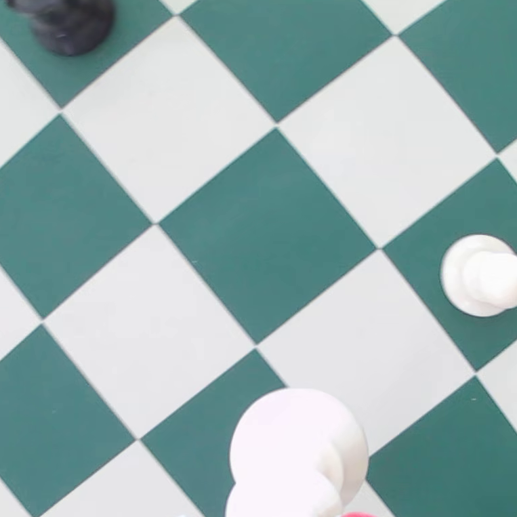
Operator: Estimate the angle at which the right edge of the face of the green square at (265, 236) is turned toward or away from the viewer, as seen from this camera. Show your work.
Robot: Normal (right, down, forward): [-0.06, 0.03, -1.00]
Result: Toward by 3°.
